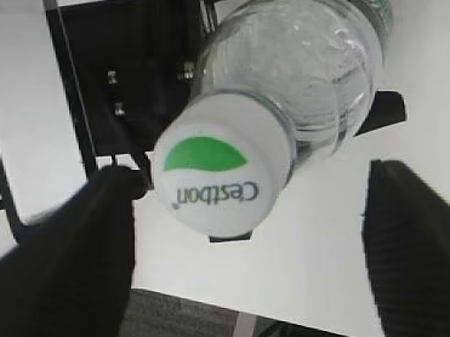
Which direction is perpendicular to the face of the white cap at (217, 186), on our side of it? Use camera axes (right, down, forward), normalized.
[-0.32, 0.45, -0.83]
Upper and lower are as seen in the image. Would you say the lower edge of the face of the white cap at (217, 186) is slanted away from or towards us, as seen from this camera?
Away from us.
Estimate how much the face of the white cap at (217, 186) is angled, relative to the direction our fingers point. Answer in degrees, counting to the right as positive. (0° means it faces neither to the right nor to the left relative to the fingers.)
-18
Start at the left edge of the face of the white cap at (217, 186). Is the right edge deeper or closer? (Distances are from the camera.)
Closer.
